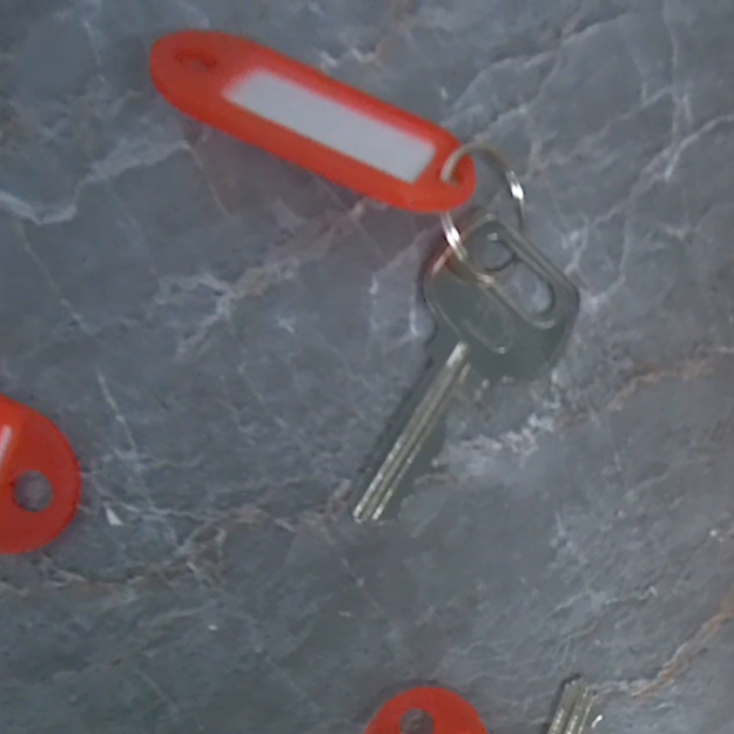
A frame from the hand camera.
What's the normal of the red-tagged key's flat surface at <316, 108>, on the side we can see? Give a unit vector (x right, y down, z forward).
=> [0.06, -0.73, -0.68]
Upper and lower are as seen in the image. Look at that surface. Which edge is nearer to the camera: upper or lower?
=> lower
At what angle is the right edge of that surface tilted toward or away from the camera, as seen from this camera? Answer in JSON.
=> {"direction": "away", "degrees": 7}
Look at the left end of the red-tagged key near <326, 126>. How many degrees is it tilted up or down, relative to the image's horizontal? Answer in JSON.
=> {"direction": "up", "degrees": 24}
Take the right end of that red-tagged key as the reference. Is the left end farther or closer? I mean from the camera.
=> farther
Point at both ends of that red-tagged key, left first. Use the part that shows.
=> <151, 49> and <474, 192>
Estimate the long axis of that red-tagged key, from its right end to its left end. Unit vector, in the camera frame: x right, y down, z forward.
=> [-0.92, -0.30, 0.27]
